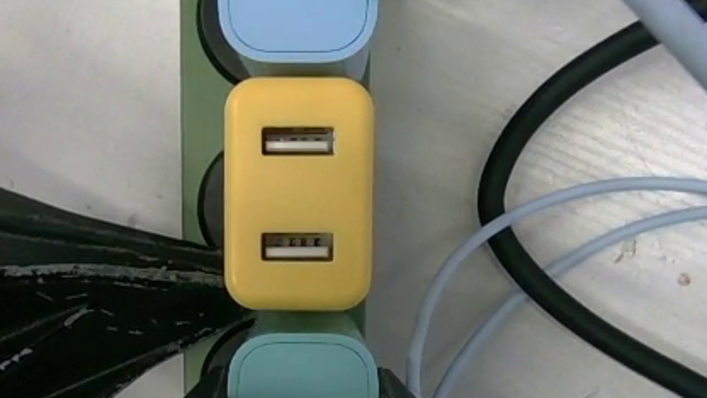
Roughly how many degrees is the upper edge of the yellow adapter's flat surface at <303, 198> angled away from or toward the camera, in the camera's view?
away by 7°
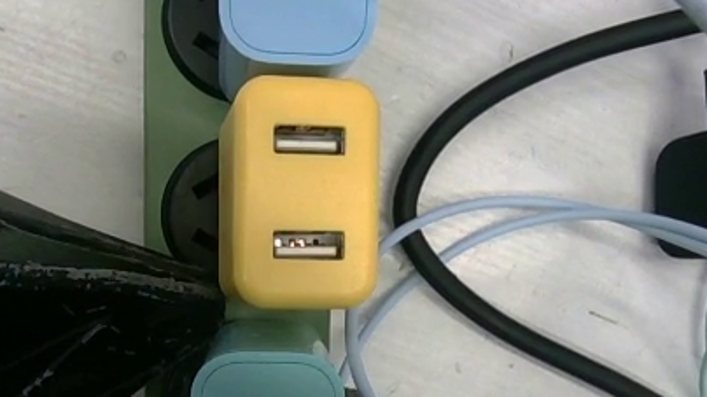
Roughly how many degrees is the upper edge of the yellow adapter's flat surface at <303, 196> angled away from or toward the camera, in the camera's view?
away by 6°
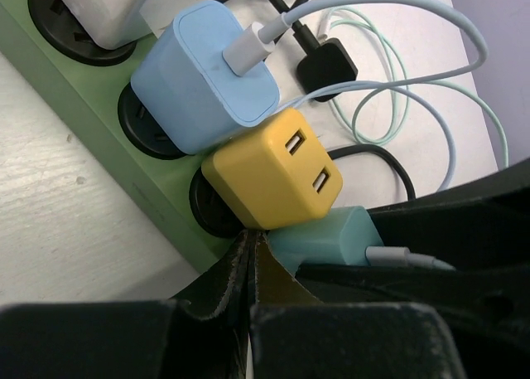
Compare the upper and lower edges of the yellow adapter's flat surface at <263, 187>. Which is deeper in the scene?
lower
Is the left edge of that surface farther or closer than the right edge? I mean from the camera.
farther
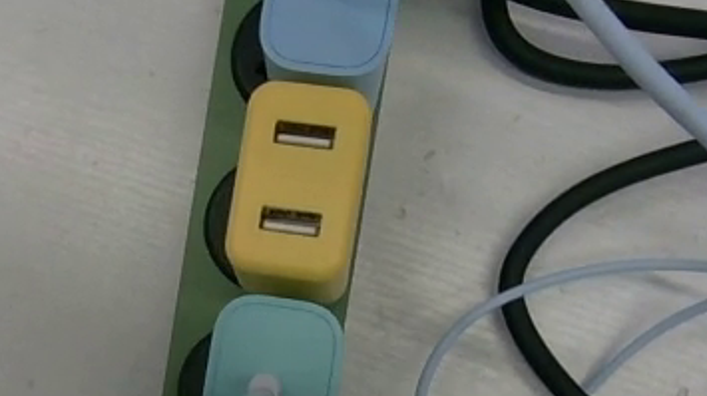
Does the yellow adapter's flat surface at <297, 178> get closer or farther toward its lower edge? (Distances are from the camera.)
closer
